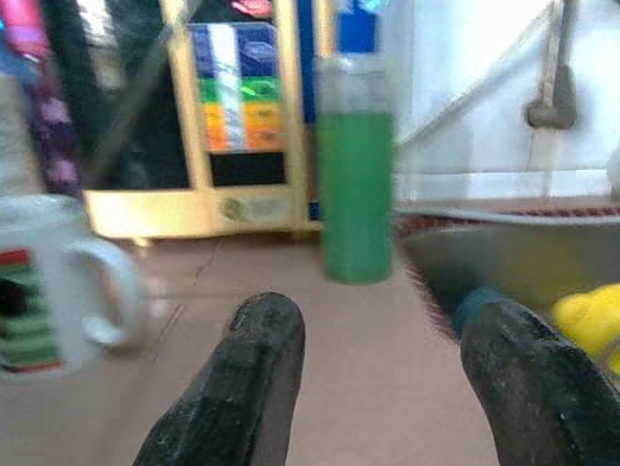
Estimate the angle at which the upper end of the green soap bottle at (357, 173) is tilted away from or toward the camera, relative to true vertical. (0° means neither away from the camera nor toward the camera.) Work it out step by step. Ends: upper (353, 54); lower (361, 281)
Axis, lower to upper (right, down, forward): x=-0.07, y=-0.95, z=-0.31
Up: x=-0.04, y=-0.95, z=-0.31
Result: 0°
